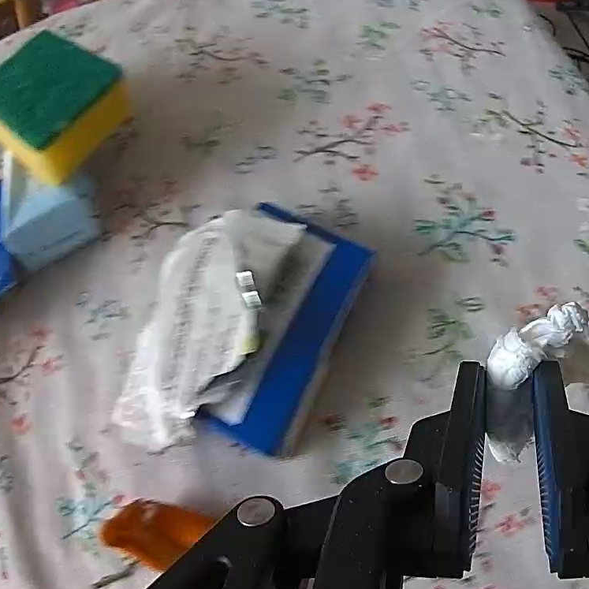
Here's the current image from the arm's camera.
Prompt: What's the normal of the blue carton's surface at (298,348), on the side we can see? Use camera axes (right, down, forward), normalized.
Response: x=0.00, y=-0.33, z=-0.95

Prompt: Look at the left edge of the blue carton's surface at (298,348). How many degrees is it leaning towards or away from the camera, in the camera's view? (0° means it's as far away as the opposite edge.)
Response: 0°

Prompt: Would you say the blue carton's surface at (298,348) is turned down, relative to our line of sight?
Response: no

